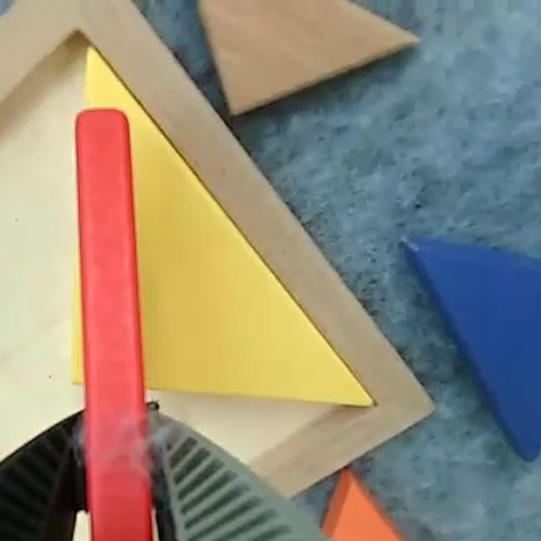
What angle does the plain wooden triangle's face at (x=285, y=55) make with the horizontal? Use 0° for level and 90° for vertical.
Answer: 1 degree
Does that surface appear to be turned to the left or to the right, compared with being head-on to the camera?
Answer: right
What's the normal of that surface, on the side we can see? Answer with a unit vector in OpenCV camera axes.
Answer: [0.17, 0.35, -0.92]
